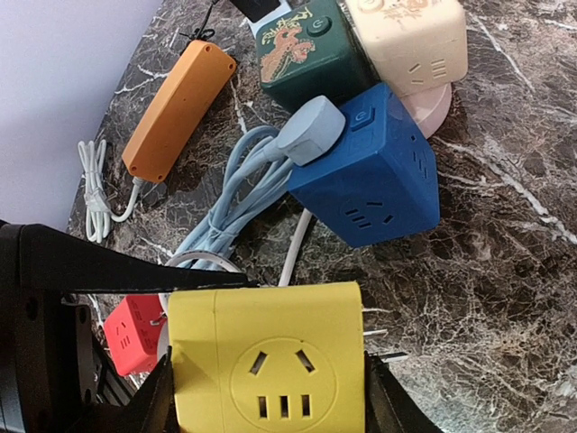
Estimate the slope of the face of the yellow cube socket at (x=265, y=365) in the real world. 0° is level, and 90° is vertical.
27°.
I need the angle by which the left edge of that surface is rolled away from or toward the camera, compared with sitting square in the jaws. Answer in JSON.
{"direction": "away", "degrees": 3}
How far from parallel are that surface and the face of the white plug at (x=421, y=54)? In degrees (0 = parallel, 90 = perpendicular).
81°.
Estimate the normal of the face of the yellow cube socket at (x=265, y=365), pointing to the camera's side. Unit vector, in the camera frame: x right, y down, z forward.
[-0.04, -0.22, -0.98]
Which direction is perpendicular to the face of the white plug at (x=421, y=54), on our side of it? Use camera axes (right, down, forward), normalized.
[0.09, 0.92, -0.38]
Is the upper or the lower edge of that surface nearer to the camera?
Upper.
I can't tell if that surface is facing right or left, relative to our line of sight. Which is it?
Right.
